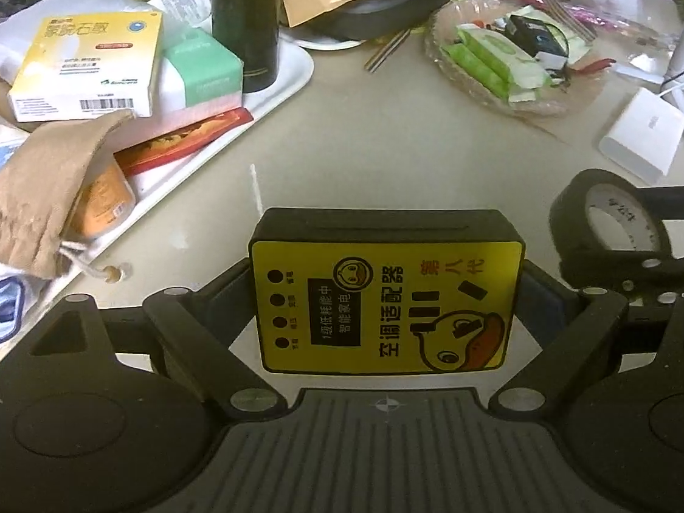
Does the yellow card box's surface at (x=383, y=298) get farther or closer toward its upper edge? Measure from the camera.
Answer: Closer.
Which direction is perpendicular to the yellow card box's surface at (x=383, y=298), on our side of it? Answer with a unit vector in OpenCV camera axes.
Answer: [-0.04, 0.33, -0.94]
